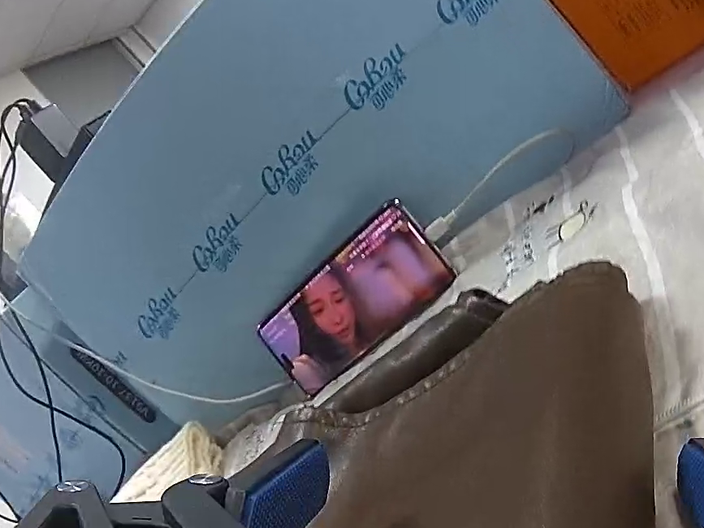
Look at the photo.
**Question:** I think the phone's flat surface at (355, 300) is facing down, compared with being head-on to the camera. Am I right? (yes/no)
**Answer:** Yes.

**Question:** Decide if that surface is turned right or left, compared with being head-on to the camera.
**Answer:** Left.

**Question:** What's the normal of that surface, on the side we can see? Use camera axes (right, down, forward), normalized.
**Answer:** (-0.40, 0.14, -0.90)

